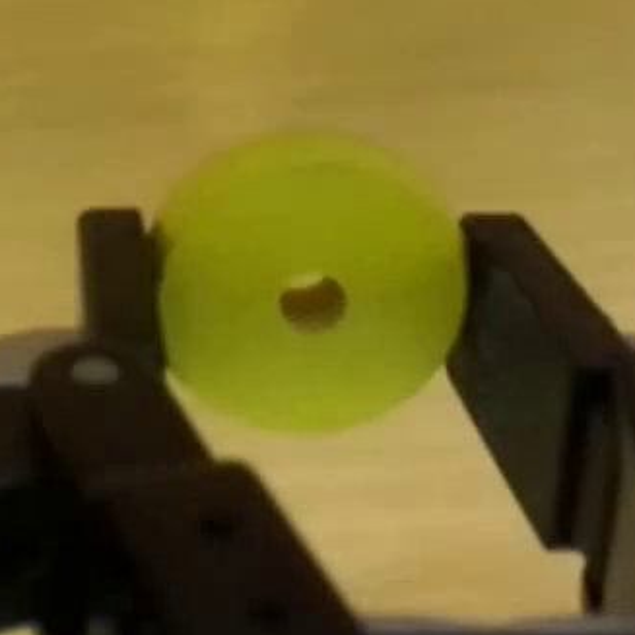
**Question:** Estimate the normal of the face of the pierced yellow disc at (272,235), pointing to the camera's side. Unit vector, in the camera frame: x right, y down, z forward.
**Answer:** [0.10, 0.37, -0.92]

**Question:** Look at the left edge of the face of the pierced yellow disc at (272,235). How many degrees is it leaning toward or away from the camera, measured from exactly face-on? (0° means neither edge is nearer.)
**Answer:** 4° toward

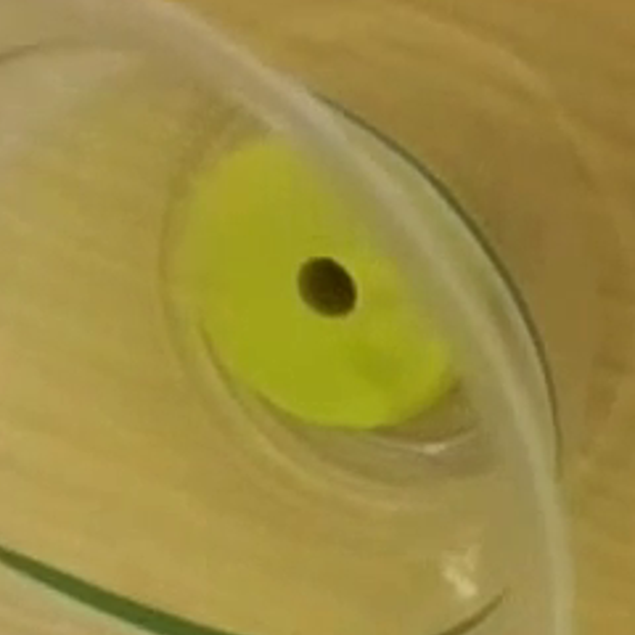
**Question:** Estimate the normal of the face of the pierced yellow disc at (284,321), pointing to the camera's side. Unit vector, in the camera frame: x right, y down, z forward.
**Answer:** [-0.33, 0.25, -0.91]

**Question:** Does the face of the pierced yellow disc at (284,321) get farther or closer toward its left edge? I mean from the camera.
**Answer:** farther

